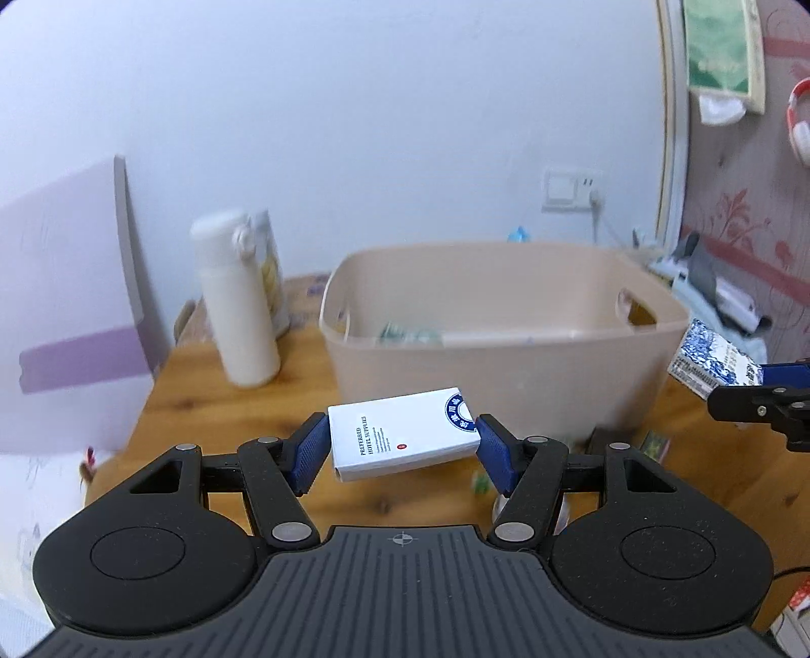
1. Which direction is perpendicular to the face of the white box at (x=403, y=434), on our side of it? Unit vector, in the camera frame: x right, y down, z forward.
x=0.02, y=-0.78, z=-0.63
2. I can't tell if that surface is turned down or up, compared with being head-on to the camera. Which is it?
up
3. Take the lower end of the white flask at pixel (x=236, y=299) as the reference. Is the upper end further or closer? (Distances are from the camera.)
closer
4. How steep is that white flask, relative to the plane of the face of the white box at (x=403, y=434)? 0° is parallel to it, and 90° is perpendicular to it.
83°
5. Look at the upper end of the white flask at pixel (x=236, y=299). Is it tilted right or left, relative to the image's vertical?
left
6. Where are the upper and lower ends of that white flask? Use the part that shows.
(x=217, y=213) and (x=260, y=385)
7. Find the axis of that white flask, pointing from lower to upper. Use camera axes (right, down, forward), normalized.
x=-0.02, y=-0.85, z=-0.53
